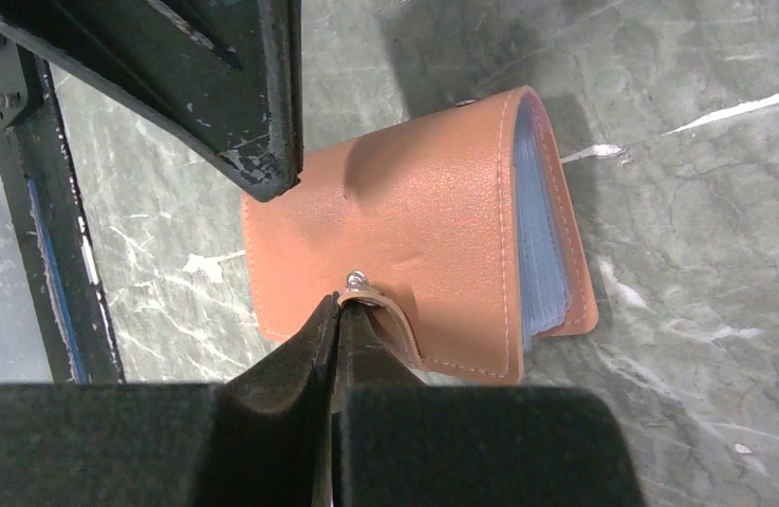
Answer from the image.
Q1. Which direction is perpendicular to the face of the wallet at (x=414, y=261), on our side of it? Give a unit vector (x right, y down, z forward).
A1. [-0.56, 0.17, -0.81]

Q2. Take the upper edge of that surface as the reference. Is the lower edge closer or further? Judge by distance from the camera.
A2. Further.

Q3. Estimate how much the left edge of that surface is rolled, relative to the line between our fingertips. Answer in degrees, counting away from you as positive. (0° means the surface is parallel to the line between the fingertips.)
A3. 38

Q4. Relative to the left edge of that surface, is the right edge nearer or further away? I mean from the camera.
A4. Nearer.

